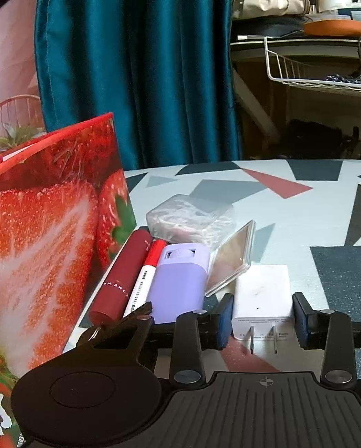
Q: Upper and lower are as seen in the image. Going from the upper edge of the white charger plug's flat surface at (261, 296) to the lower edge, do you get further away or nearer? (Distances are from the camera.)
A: Nearer
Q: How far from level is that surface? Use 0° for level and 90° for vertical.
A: 2°
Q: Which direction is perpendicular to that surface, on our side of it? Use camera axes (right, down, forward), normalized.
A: (-0.21, -0.87, -0.45)
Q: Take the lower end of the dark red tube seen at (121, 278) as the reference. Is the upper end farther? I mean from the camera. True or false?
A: True
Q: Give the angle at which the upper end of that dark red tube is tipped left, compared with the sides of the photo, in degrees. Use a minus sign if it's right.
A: -25
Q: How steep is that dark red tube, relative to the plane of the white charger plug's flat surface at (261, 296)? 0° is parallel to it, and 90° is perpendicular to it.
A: 0°
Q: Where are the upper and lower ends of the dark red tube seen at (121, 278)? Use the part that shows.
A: (145, 230) and (100, 328)
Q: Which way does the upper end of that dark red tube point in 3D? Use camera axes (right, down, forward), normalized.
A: (0.18, -0.49, 0.85)
